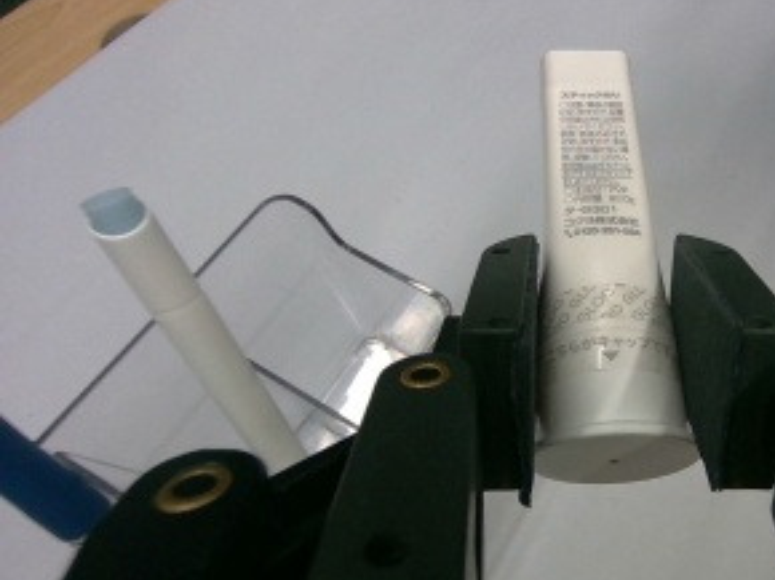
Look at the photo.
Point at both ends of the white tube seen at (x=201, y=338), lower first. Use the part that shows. (x=292, y=464) and (x=98, y=194)
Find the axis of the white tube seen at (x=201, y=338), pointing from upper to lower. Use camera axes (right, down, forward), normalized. x=0.33, y=0.80, z=0.51
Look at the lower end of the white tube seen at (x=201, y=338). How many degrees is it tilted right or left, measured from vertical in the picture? right by 36°
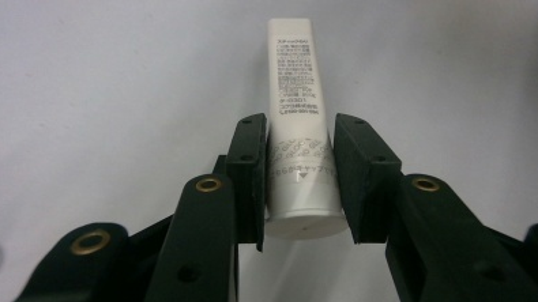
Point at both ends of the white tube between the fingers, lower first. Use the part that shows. (x=309, y=238) and (x=289, y=17)
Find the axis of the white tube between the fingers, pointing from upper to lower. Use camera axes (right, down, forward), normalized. x=0.03, y=0.88, z=-0.47
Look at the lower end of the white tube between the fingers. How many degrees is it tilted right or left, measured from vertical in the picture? right by 5°
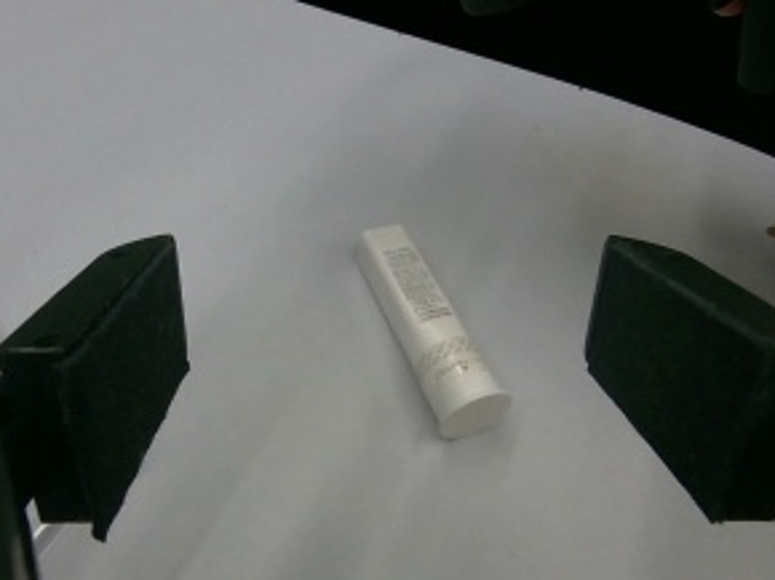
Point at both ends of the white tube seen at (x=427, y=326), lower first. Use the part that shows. (x=481, y=429) and (x=374, y=227)
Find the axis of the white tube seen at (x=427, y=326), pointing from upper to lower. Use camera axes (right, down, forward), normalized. x=0.35, y=0.70, z=-0.62
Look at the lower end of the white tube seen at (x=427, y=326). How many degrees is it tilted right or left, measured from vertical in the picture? right by 28°
